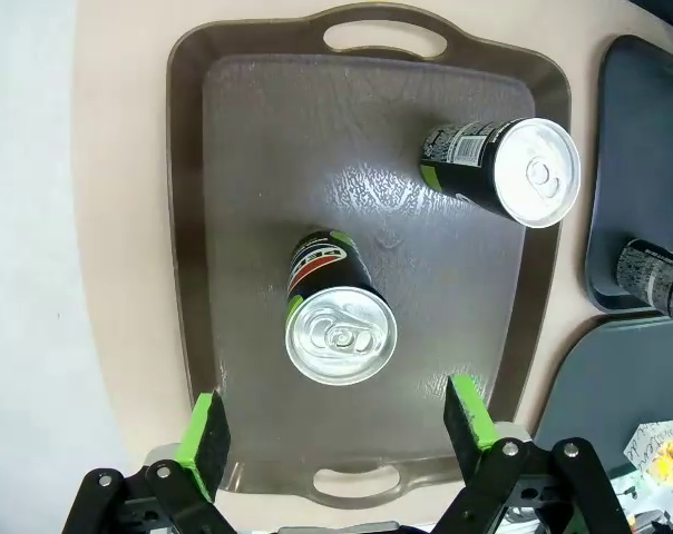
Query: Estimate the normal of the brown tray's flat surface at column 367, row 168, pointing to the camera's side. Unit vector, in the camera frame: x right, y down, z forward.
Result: [0.10, 0.31, -0.95]
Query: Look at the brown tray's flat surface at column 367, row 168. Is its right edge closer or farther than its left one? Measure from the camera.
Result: Farther.
